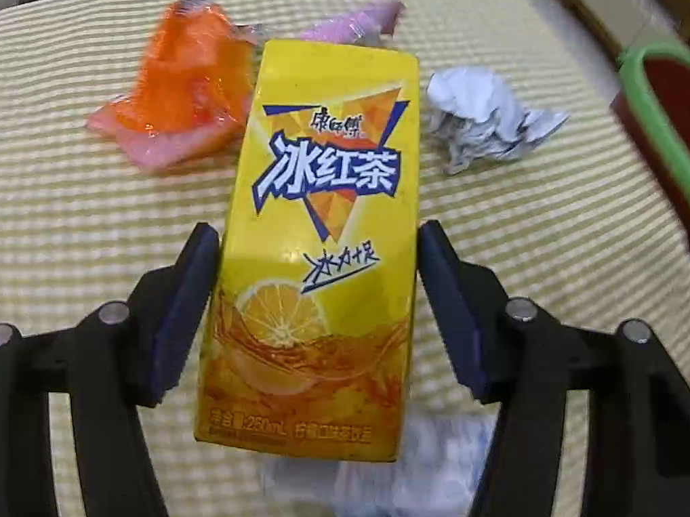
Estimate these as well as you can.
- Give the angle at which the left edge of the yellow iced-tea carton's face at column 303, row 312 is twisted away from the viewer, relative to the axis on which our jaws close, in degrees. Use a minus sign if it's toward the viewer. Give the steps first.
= Normal (right, down, forward): x=0.09, y=-0.22, z=-0.97
Line between the fingertips: x=1.00, y=-0.01, z=0.07
Result: -1
